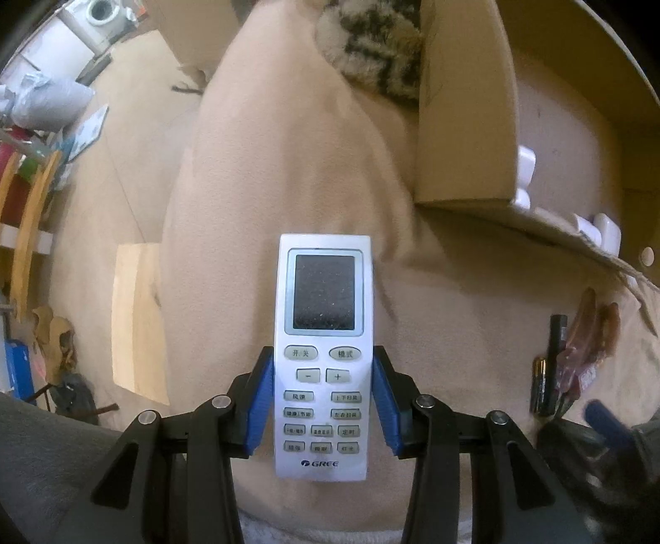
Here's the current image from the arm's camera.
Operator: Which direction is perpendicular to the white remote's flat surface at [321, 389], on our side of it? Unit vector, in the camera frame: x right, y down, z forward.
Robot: (0.02, -0.32, -0.95)
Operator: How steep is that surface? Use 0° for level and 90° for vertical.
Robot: 11 deg
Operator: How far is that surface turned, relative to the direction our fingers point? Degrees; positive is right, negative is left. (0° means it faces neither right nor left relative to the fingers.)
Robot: -1
